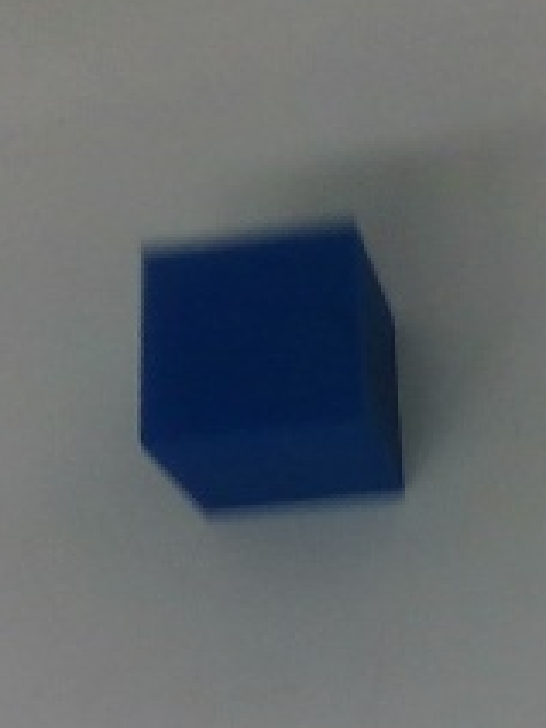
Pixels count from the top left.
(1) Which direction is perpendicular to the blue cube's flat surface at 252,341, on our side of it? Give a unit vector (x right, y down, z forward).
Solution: [-0.23, -0.43, -0.87]
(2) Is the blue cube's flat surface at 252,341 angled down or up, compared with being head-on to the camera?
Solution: Up
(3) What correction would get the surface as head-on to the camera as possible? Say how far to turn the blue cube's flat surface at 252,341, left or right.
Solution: Turn it right by 16°
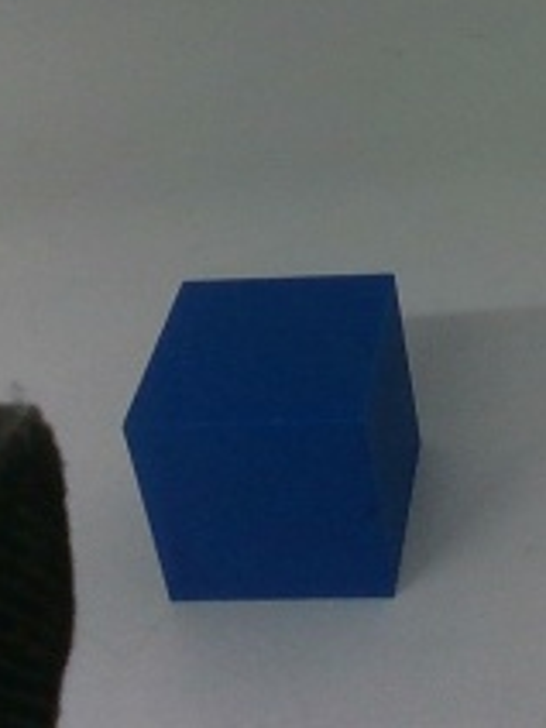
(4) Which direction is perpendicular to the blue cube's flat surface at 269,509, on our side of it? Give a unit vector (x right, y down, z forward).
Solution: [-0.12, 0.66, -0.75]
